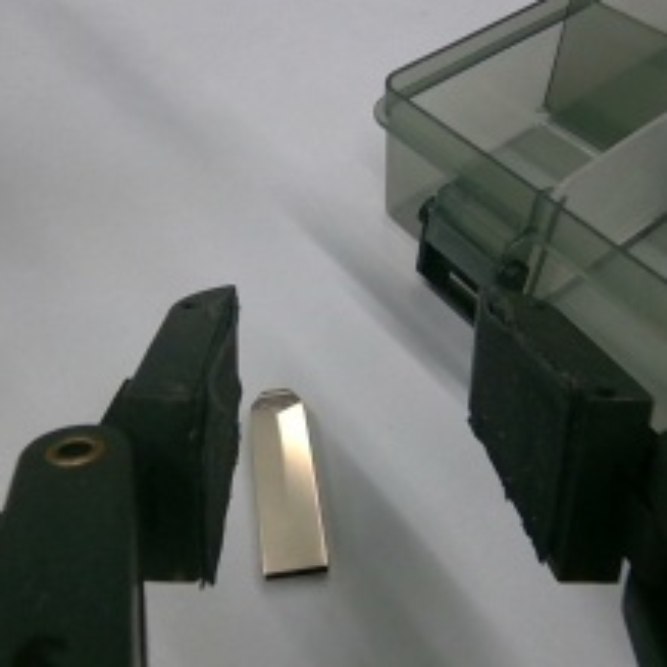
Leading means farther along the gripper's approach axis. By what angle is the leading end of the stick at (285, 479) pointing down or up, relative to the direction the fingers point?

Up by 37°.

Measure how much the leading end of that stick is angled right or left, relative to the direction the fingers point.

Left by 13°.

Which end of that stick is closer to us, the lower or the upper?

The lower end.

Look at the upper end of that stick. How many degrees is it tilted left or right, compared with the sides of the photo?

Left by 10°.

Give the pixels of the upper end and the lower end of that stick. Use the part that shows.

(270, 390) and (301, 574)

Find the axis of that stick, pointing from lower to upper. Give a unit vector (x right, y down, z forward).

x=-0.20, y=-0.84, z=0.51

